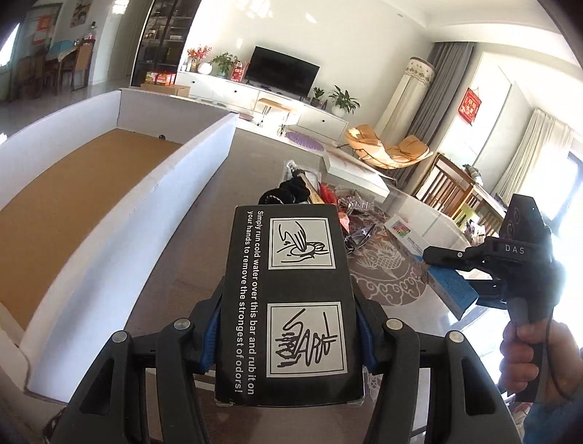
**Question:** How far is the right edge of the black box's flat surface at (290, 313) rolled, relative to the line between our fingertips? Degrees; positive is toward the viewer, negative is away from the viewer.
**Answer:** 1

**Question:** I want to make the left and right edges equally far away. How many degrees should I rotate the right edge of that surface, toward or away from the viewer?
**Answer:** 0 degrees

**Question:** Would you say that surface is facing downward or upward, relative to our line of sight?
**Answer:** Upward

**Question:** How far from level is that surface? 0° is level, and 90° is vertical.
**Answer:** 23 degrees

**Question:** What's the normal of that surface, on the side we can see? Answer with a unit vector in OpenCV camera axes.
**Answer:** (0.01, -0.64, -0.76)

